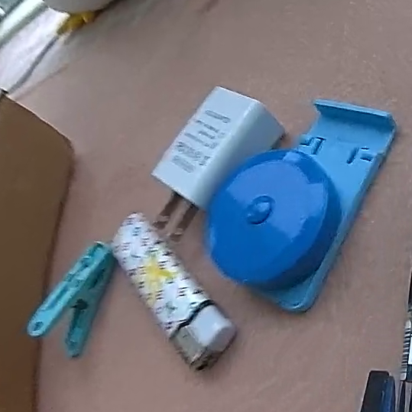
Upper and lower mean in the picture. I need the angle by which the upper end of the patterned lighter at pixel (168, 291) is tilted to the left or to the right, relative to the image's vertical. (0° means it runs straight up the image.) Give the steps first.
Ends: upper (122, 221); lower (218, 358)
Result: left by 35 degrees

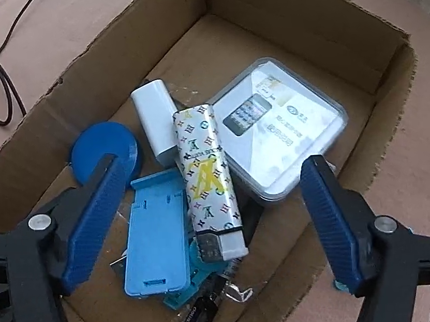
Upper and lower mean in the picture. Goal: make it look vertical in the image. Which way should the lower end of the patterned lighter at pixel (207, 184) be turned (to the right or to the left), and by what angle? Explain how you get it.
Ends: lower (226, 261); upper (190, 107)
Result: turn it left by 13 degrees

